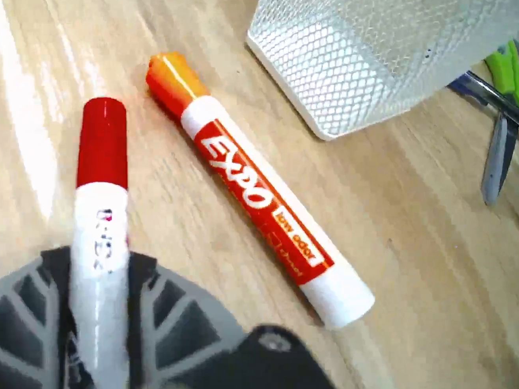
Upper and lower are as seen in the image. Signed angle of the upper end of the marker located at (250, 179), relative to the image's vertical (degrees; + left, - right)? 37
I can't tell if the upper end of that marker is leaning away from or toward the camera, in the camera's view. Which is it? Away from the camera
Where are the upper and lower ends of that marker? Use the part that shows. (153, 56) and (354, 320)
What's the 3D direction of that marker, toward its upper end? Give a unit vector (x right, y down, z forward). x=-0.59, y=-0.80, z=0.12
